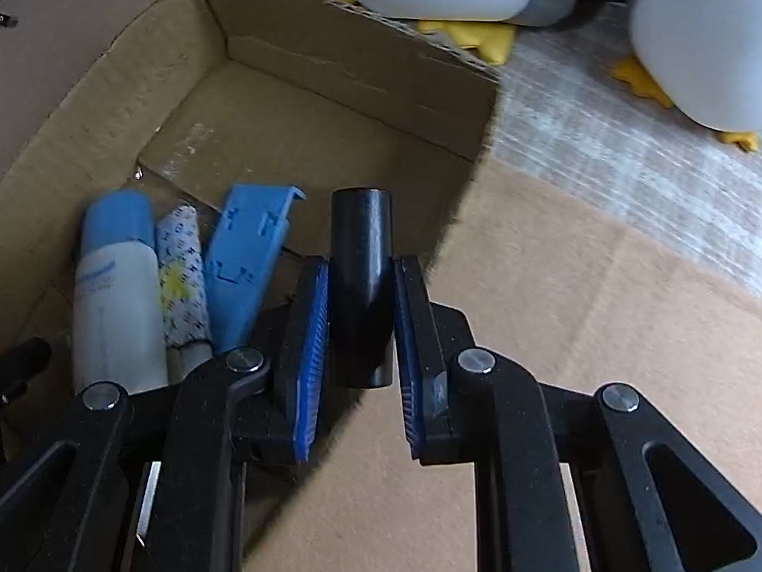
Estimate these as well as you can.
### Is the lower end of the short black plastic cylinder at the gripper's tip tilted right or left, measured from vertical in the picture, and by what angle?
0 degrees

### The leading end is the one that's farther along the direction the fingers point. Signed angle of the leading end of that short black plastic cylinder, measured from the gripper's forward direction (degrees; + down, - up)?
-60

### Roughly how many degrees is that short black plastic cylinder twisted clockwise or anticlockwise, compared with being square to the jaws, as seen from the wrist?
0 degrees

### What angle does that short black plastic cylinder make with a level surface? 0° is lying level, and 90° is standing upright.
16 degrees

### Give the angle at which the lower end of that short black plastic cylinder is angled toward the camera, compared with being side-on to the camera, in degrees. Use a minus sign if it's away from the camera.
-2

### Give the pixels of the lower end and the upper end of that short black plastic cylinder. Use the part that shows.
<359, 388> and <361, 188>

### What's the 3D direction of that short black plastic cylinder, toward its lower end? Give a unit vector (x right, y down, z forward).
x=0.00, y=1.00, z=0.03

